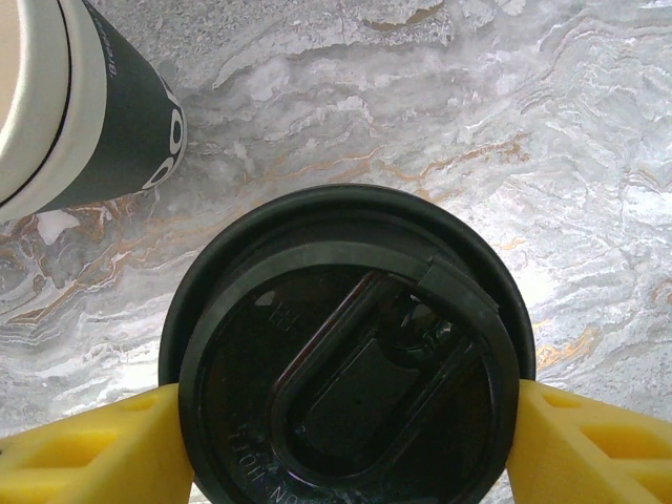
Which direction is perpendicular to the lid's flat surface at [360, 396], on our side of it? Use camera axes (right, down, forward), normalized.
(-0.04, 0.23, -0.97)
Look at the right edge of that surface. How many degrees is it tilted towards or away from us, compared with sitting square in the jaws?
Towards by 1°.
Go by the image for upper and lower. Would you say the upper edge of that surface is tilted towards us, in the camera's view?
Yes.
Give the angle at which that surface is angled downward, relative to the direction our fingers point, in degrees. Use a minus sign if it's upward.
-12
